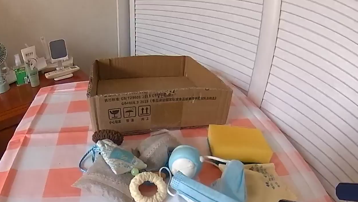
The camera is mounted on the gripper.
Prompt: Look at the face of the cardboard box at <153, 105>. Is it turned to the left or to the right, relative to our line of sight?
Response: Right.

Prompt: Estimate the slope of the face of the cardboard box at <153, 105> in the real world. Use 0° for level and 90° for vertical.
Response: 90 degrees.

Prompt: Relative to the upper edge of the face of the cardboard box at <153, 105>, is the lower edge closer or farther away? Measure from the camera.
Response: Farther away.

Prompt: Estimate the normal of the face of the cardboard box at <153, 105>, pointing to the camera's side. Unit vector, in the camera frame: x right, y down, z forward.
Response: x=0.32, y=0.45, z=-0.83

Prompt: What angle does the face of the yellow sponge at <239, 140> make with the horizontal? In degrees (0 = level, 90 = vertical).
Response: 3 degrees.

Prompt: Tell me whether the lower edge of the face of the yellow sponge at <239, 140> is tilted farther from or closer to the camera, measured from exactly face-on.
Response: Closer.

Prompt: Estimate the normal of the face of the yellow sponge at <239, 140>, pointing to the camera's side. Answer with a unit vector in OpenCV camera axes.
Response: x=0.05, y=-0.89, z=-0.45

